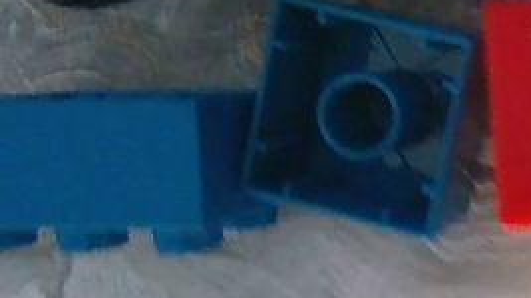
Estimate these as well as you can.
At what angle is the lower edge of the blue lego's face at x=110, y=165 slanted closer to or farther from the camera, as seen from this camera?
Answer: 10° farther from the camera.
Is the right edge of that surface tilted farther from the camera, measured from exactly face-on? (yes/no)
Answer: No.
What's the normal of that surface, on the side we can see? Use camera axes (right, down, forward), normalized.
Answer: (-0.52, 0.13, -0.85)
